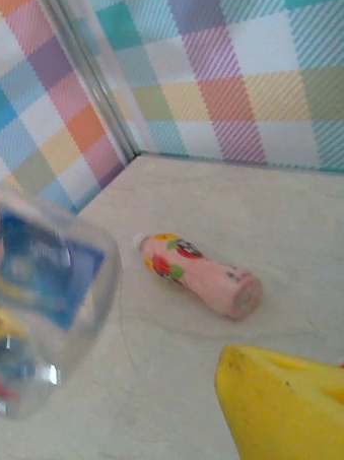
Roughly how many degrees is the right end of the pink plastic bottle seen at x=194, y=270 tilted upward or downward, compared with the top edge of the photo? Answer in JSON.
{"direction": "down", "degrees": 31}
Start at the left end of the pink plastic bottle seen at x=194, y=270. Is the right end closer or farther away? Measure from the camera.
closer
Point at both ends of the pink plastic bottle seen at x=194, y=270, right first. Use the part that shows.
x=256, y=307 and x=139, y=237
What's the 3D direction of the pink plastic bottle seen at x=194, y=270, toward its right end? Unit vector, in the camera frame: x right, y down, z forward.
(0.67, 0.37, -0.64)
